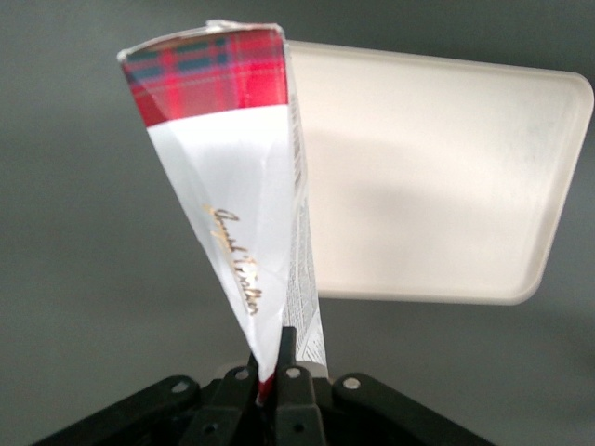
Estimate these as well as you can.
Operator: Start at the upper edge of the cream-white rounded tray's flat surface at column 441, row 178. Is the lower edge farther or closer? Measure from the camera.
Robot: farther
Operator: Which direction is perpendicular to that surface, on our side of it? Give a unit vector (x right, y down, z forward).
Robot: (0.04, 0.26, -0.96)
